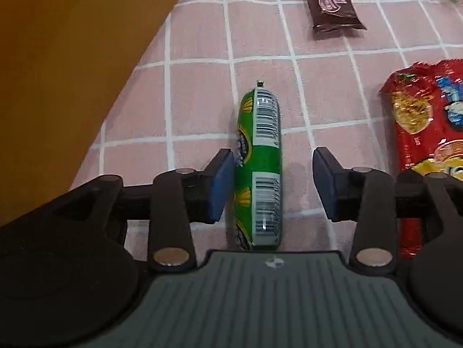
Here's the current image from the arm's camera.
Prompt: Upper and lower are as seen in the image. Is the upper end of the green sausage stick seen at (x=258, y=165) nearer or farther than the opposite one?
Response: Farther

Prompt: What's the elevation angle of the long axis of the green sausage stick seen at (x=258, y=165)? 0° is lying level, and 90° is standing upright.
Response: 4°

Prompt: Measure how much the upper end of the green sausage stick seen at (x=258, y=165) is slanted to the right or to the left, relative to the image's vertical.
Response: 0°

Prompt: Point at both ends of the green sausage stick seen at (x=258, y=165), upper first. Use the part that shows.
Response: (x=258, y=80) and (x=259, y=250)

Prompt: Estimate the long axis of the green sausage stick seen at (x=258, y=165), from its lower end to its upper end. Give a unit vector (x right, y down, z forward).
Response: (0.03, -0.95, 0.30)

